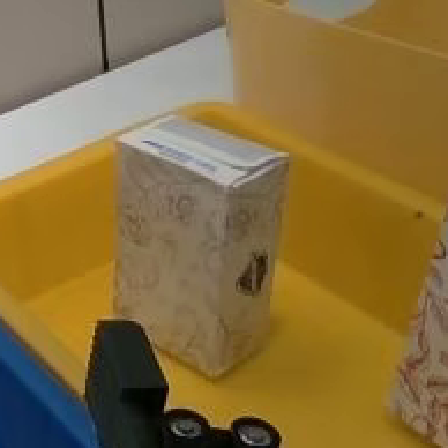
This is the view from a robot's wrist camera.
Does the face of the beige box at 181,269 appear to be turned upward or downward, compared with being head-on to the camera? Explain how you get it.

Normal (right, down, forward): (-0.64, 0.37, -0.67)
Result: Downward

